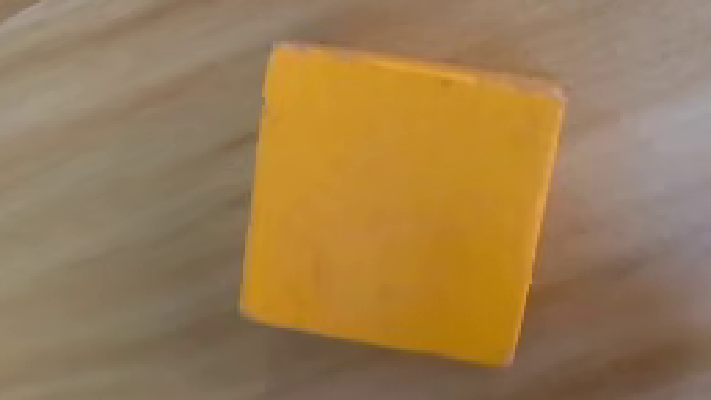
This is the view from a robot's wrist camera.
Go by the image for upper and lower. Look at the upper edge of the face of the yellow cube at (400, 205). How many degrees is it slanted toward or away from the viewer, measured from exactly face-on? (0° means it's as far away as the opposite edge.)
7° toward the viewer
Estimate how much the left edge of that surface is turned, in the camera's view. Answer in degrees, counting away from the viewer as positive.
6
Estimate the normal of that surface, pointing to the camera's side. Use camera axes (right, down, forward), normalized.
(-0.15, 0.11, -0.98)
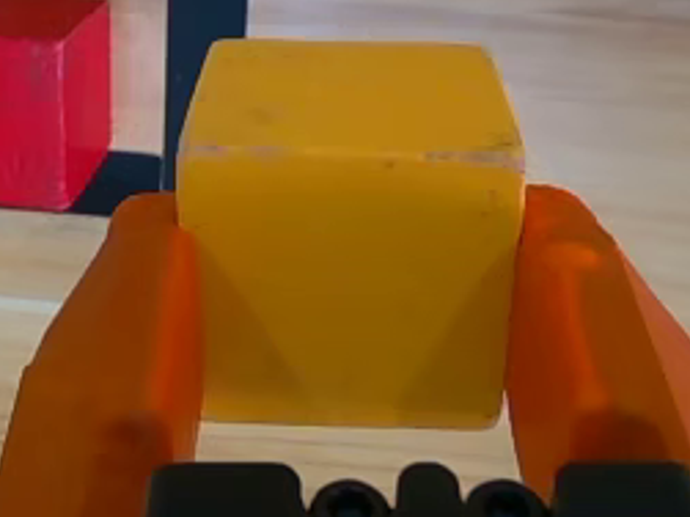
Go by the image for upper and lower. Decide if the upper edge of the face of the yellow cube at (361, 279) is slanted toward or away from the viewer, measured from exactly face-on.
toward the viewer
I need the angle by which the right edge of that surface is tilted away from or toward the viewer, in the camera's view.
1° away from the viewer
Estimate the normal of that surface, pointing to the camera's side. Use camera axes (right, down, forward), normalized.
(0.01, 0.47, -0.88)
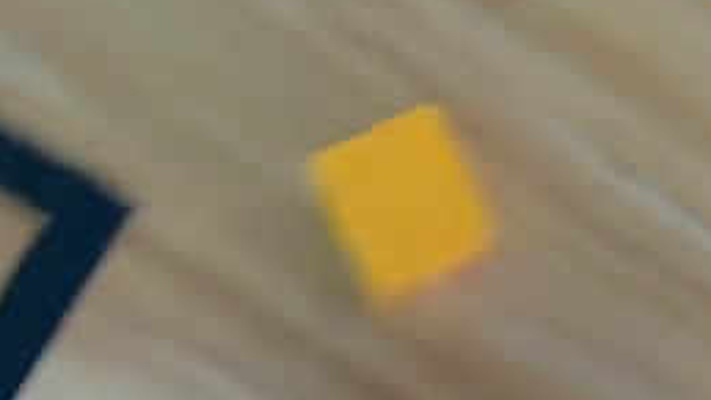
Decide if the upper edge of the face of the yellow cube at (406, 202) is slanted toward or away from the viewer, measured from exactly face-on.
away from the viewer
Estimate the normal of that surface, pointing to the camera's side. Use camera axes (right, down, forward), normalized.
(-0.02, -0.19, -0.98)
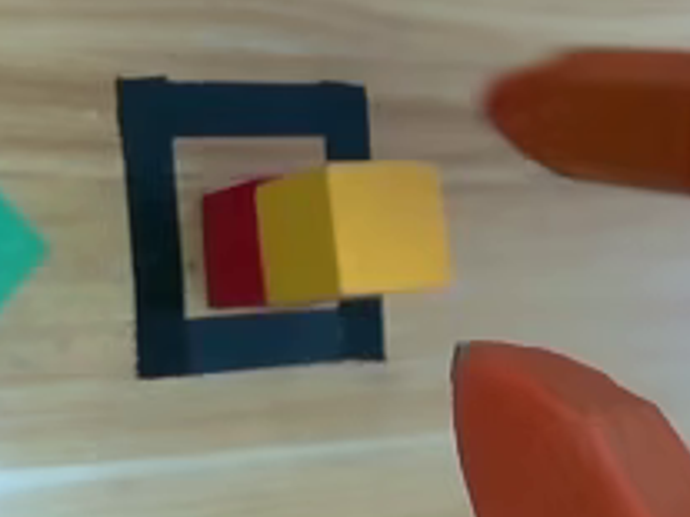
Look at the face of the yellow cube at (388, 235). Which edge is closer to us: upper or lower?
the lower edge
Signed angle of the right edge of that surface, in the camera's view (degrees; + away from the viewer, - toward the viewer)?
36
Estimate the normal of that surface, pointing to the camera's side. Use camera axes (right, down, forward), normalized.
(0.56, -0.13, -0.82)
